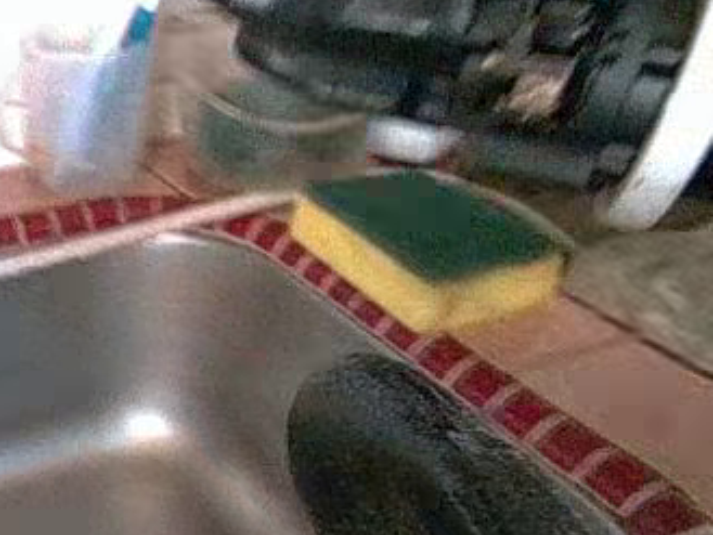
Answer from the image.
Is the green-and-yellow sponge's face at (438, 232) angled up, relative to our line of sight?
Yep
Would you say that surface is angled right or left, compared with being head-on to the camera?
Right
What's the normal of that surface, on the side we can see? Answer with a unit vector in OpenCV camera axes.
(0.19, -0.84, -0.52)
